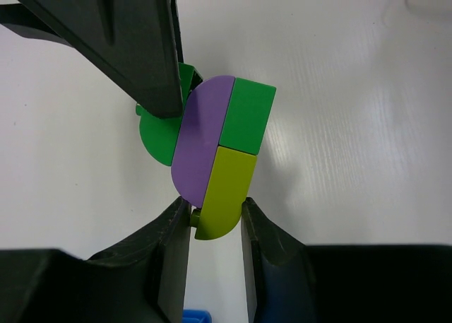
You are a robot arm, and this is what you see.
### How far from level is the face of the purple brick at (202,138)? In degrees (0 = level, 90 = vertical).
17 degrees

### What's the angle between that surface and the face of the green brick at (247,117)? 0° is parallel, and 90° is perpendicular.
4 degrees

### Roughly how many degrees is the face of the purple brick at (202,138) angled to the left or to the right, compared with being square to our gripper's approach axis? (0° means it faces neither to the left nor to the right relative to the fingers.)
3 degrees to the left

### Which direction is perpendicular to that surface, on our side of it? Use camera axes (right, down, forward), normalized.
[-0.05, 0.06, -1.00]

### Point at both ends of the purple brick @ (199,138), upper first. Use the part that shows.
(217,72) and (182,203)

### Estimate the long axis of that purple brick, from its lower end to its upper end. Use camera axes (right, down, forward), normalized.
[0.27, -0.96, -0.07]

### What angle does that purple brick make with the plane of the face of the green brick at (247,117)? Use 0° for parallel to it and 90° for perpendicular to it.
1 degree

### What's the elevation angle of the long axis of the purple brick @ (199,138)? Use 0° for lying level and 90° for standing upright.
9 degrees

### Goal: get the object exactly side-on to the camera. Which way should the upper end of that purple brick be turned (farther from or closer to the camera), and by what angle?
Turn it 1 degree farther from the camera

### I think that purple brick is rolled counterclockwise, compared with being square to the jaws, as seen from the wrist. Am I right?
No

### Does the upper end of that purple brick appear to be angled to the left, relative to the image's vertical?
No

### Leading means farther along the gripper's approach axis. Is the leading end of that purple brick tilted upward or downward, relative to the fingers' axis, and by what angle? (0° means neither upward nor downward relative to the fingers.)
46 degrees upward

